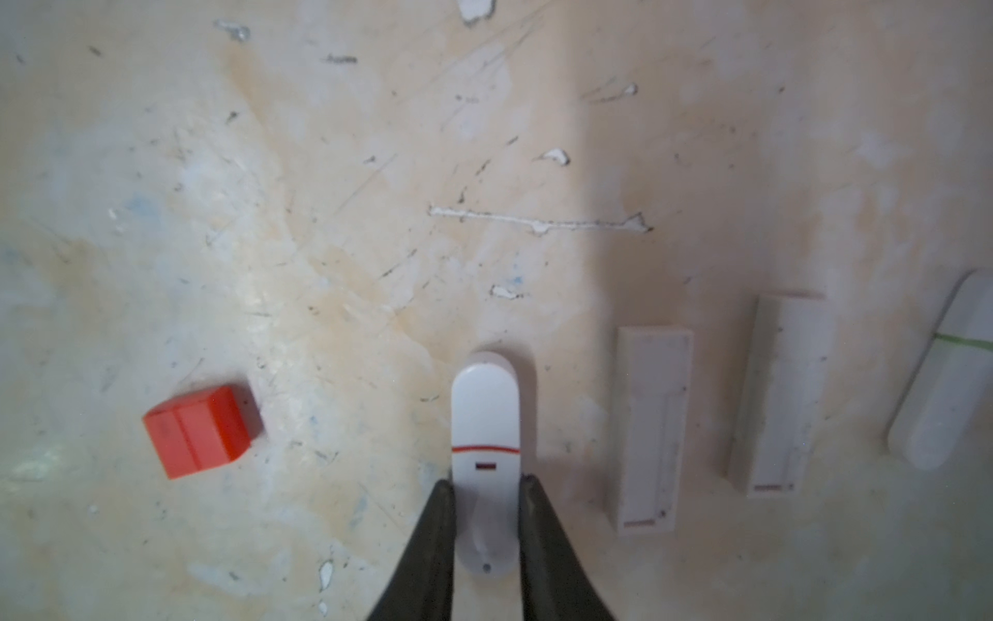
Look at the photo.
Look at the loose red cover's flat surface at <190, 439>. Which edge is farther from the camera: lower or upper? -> the lower edge
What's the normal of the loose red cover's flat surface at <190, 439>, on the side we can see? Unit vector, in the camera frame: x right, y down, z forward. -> x=0.14, y=0.19, z=-0.97
